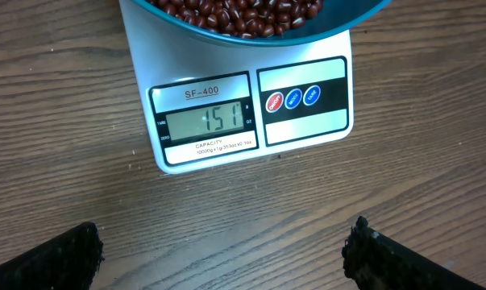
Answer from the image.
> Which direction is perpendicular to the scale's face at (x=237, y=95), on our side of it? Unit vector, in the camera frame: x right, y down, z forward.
[0.22, 0.21, -0.95]
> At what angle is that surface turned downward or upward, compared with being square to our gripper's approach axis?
up by 14 degrees
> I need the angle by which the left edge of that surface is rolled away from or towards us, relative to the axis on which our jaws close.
towards by 10 degrees
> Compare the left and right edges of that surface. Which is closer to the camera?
left
